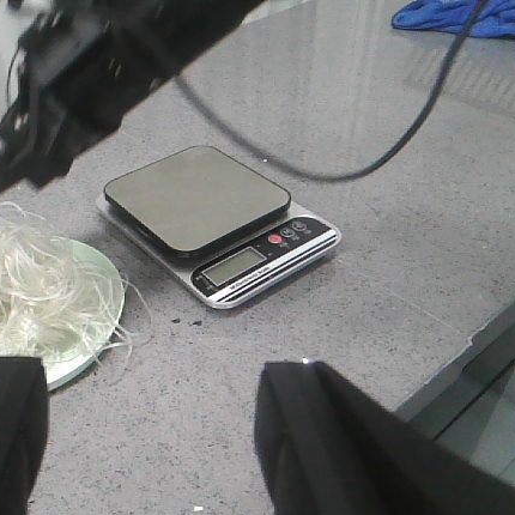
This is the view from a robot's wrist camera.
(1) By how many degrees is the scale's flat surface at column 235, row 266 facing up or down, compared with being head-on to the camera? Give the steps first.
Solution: Normal (right, down, forward): (0.11, -0.71, -0.69)
Result: Up by 45°
